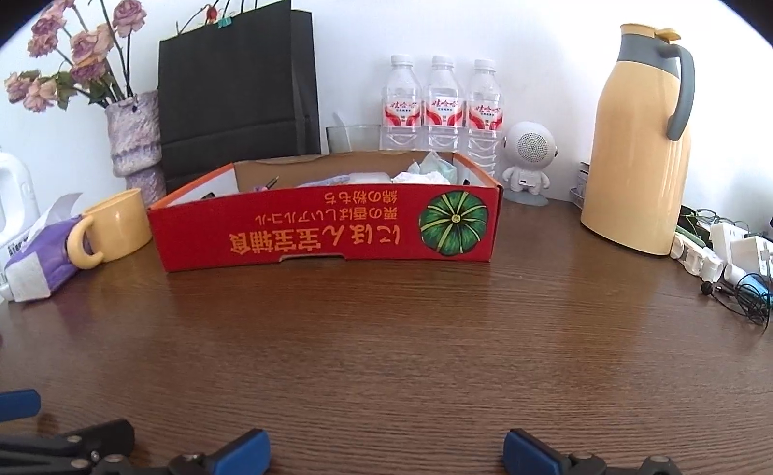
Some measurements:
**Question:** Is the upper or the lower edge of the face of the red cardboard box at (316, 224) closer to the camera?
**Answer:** Upper.

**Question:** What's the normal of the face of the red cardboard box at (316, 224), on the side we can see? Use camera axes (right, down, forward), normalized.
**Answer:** [-0.02, 0.40, -0.92]

